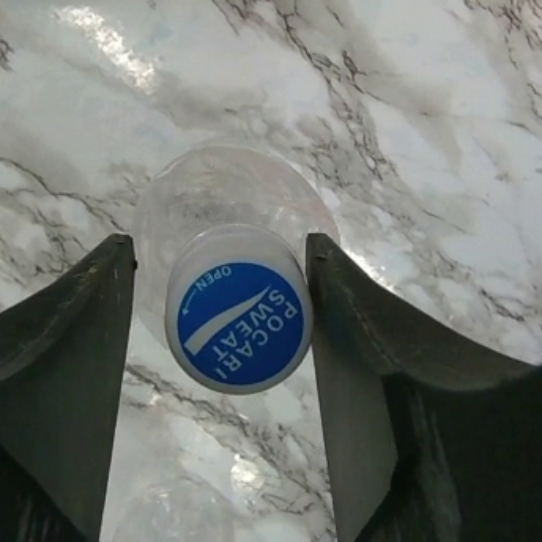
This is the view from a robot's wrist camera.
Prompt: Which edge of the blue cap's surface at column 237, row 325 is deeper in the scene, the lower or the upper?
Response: Lower

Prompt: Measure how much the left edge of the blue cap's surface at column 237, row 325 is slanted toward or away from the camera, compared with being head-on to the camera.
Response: Toward by 2 deg

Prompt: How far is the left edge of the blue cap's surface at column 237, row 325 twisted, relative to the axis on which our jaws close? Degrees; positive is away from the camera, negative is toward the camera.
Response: -3

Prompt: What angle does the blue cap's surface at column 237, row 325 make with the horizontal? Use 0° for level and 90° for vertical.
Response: 2 deg

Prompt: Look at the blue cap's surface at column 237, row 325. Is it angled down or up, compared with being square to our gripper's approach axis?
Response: Up

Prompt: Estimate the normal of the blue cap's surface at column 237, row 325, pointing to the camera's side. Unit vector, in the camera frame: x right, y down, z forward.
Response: x=0.09, y=0.24, z=-0.97

